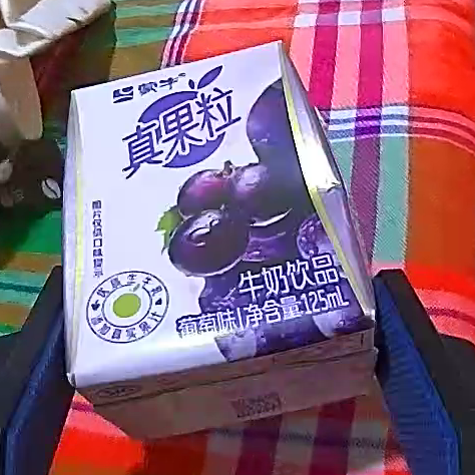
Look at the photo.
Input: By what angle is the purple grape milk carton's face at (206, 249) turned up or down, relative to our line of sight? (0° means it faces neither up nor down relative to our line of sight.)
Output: Up by 30 degrees.
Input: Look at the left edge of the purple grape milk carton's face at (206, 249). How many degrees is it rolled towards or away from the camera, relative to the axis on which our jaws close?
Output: Away by 10 degrees.
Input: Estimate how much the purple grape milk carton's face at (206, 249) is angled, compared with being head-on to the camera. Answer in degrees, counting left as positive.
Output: 12
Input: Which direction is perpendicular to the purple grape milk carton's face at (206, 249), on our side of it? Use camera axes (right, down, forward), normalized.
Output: [-0.14, -0.50, -0.85]
